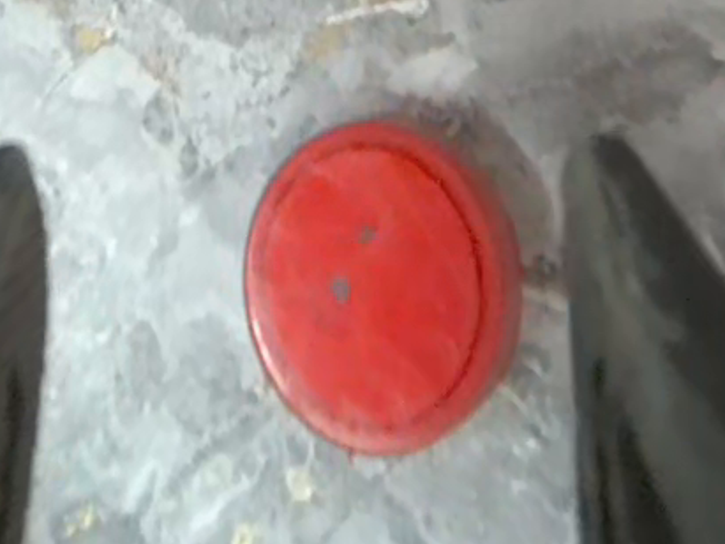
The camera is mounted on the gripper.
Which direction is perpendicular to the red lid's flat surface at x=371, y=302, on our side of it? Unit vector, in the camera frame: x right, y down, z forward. (-0.25, 0.04, -0.97)
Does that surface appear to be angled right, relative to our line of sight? no
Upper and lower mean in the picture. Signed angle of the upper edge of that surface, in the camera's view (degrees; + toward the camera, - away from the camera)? 3
